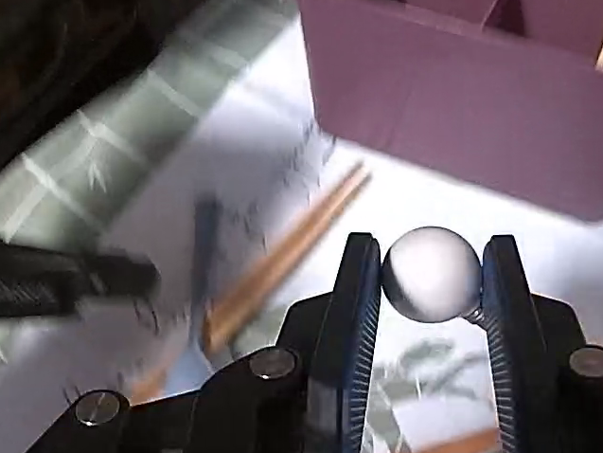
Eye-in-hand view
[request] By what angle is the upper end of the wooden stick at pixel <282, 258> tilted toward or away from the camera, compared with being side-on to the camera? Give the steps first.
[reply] Ends: upper <365, 166>; lower <201, 349>
Axis, lower to upper (right, down, forward): (0.64, -0.70, 0.31)
Result: 15 degrees away from the camera
